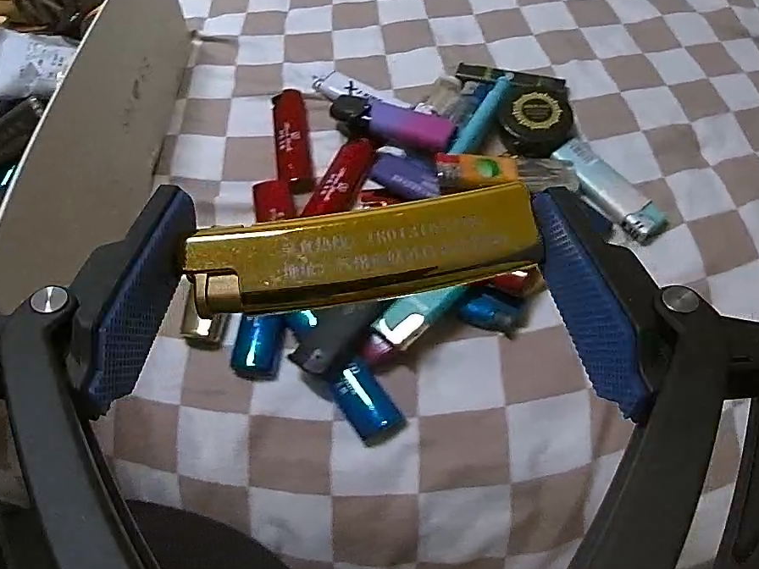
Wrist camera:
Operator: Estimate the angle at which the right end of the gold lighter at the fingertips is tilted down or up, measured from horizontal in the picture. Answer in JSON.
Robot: {"direction": "up", "degrees": 12}
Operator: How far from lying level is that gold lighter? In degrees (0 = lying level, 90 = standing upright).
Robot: 6 degrees
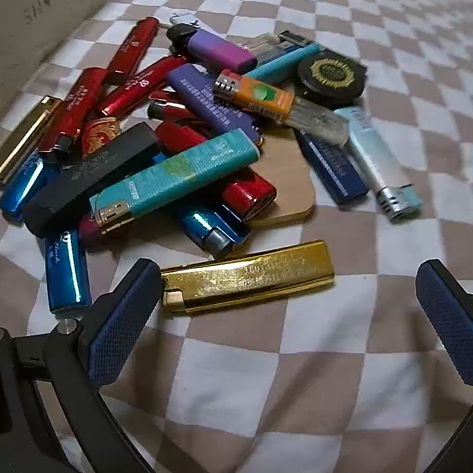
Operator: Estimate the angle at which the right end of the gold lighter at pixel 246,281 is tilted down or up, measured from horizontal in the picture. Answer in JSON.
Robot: {"direction": "up", "degrees": 11}
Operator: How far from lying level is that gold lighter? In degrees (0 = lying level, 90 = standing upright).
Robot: 1 degree
